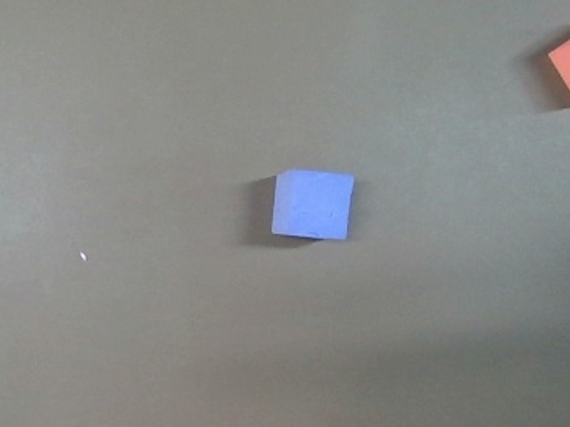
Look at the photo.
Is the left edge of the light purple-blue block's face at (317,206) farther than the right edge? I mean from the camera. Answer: No.
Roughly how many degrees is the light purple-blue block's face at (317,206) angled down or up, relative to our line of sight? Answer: Up by 2 deg.
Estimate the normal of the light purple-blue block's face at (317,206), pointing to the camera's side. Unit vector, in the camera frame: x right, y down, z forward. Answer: x=0.24, y=-0.03, z=-0.97
